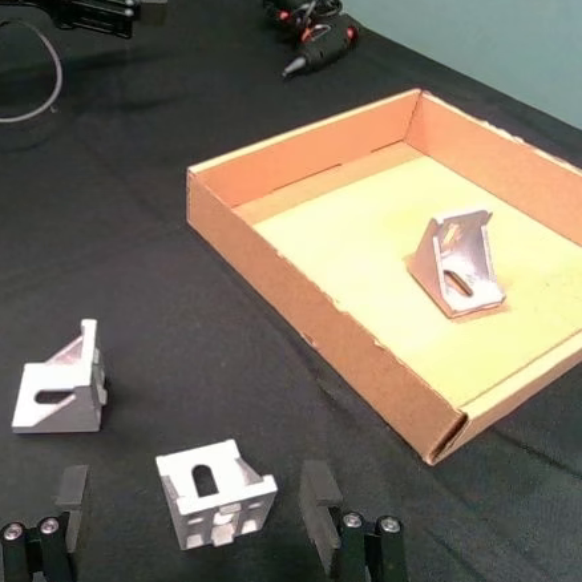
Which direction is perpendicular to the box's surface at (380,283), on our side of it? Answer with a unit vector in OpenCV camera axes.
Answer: x=0.18, y=-0.68, z=-0.71
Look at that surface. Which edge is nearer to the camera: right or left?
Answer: The left edge.
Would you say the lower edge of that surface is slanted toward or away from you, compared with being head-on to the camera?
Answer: Toward.
